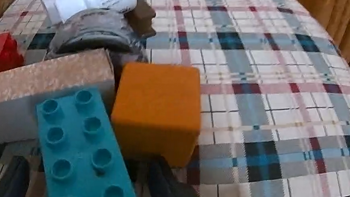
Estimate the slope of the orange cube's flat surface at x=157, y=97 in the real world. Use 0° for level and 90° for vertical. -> 3 degrees
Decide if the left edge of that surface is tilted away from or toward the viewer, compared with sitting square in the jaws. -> away from the viewer
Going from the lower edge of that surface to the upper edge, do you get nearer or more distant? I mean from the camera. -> more distant
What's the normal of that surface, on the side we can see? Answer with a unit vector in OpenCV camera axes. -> [0.10, -0.60, -0.79]
